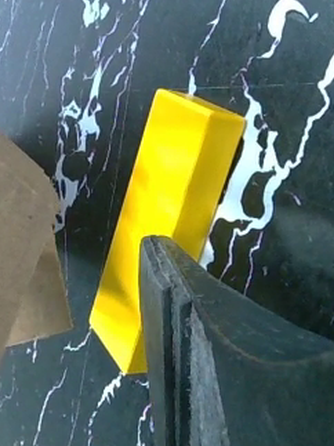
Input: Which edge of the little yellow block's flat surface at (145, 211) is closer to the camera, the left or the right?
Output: the right edge
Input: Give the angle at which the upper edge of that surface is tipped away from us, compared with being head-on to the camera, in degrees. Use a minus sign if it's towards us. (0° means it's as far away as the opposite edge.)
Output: 4
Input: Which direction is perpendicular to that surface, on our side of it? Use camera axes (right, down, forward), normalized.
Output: (-0.80, -0.02, -0.60)
